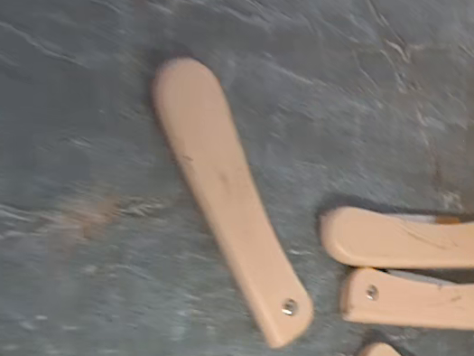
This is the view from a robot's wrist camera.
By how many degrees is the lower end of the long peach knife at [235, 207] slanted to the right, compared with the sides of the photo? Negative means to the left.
23
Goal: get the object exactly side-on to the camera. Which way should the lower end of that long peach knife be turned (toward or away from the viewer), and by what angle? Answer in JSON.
{"turn": "toward", "degrees": 6}
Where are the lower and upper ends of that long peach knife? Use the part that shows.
[291, 342] and [174, 60]
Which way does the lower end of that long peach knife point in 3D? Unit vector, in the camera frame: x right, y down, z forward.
x=0.37, y=0.93, z=0.06
